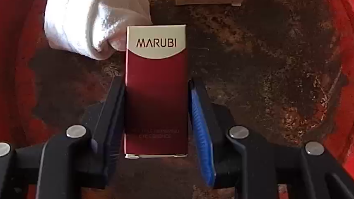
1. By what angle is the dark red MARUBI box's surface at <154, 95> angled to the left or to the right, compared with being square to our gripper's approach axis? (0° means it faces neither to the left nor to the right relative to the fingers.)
5° to the left.
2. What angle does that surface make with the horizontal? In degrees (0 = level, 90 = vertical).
1°.
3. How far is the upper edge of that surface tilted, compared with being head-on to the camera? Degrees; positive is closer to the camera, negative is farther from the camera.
-6
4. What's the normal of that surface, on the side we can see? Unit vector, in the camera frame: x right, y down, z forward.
[0.03, -0.08, -1.00]
